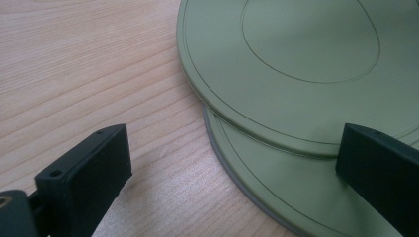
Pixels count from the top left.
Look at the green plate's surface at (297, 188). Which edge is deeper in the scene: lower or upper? upper
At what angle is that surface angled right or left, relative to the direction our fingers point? 4° left
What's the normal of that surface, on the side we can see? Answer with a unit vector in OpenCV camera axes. [-0.06, -0.42, -0.91]
